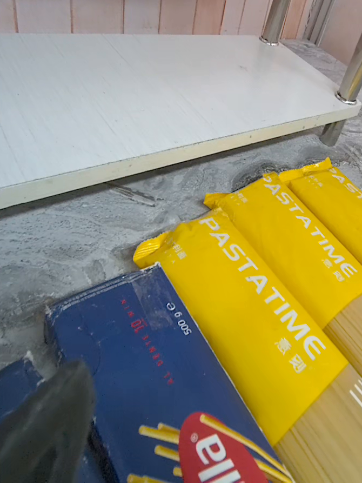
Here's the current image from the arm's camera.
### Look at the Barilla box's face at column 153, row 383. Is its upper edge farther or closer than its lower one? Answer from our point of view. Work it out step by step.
Normal (right, down, forward): x=0.12, y=-0.67, z=-0.73
Result: Farther

